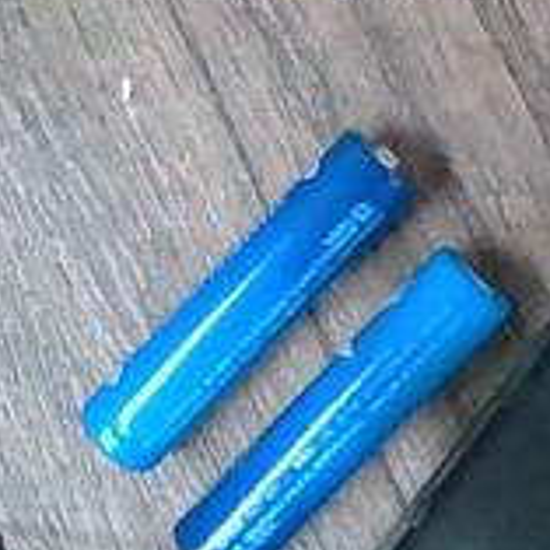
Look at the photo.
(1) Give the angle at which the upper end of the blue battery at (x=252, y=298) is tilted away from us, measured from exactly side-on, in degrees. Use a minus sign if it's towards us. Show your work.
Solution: Ends: upper (x=390, y=152); lower (x=107, y=453)
Axis, lower to upper (right, down, forward): [0.66, -0.71, -0.23]
Result: -15
